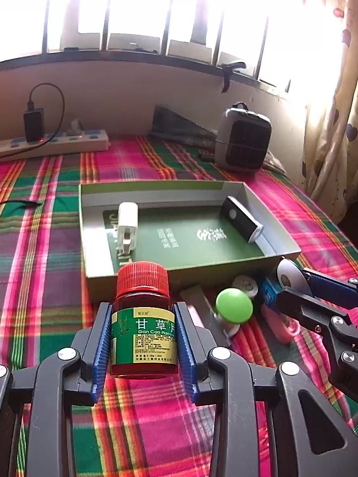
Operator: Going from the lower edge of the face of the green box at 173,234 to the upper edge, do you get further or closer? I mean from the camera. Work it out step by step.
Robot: Normal (right, down, forward): [0.22, -0.73, -0.65]
Result: further
